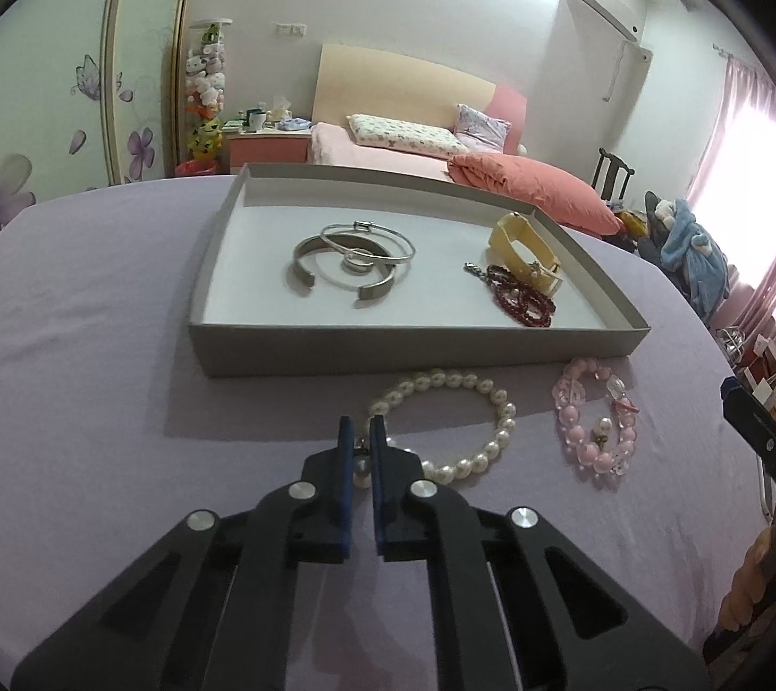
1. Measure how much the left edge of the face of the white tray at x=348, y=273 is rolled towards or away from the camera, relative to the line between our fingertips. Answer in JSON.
{"direction": "towards", "degrees": 9}
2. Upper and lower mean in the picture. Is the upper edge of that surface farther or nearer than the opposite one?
Farther
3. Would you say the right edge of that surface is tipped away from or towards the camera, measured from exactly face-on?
Away
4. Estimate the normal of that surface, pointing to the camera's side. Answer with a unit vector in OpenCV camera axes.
[0.23, -0.65, -0.72]
